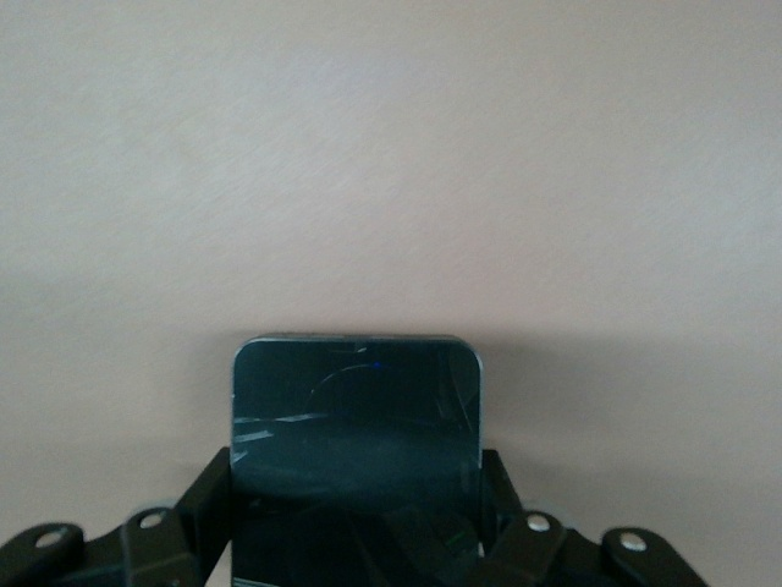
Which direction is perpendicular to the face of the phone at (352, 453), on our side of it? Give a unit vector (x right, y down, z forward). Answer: (-0.04, 0.00, -1.00)
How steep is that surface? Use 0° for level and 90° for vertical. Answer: 5°.
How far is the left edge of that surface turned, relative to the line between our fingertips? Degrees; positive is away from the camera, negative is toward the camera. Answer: 2
